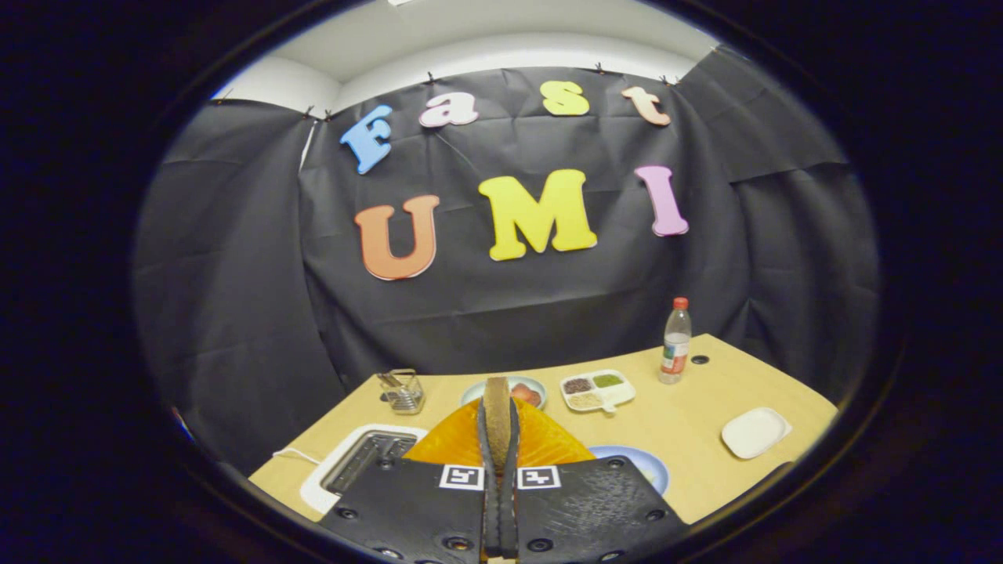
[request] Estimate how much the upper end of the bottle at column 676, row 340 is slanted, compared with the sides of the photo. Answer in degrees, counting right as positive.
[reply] 8
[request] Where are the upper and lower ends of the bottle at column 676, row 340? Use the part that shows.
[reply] column 680, row 297 and column 668, row 383
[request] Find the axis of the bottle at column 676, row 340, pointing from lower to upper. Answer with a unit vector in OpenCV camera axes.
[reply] [-0.04, -1.00, -0.03]
